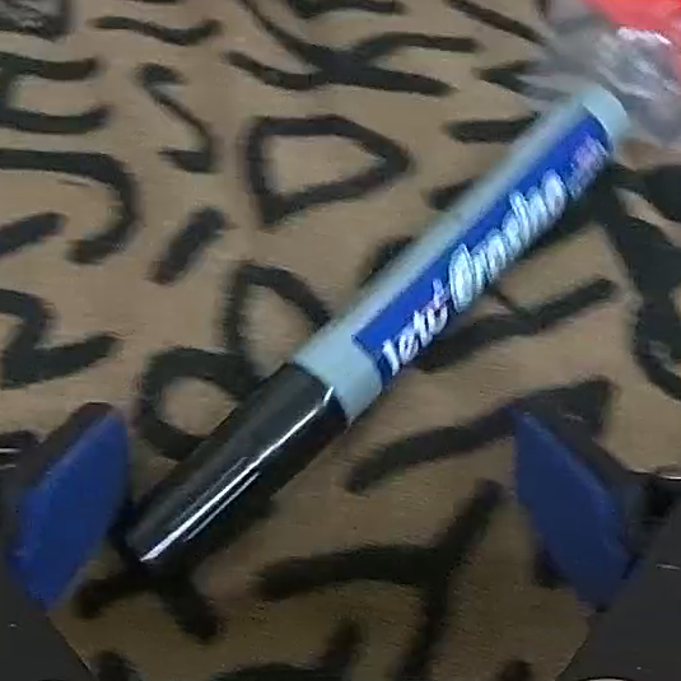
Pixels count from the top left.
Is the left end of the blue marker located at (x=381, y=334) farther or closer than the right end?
closer
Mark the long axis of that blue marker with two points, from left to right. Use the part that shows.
(x=137, y=561) and (x=618, y=99)
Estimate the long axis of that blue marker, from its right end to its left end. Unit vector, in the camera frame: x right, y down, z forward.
x=-0.65, y=0.61, z=-0.45
